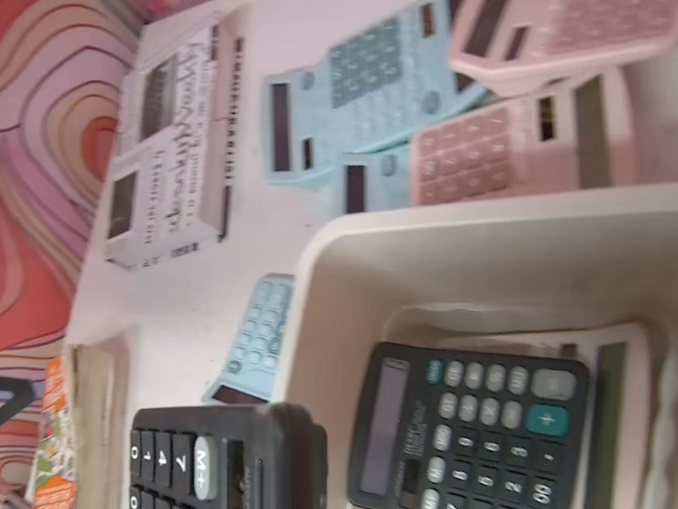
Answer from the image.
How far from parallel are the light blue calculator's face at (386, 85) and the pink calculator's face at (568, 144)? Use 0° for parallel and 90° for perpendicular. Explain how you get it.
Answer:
Normal (right, down, forward): (-0.40, -0.41, -0.82)
Other normal: (-0.55, -0.39, -0.74)
Result: 10°.
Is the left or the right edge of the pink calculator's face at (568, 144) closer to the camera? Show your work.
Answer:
Normal (right, down, forward): (-0.55, -0.39, -0.74)
Result: The right edge.
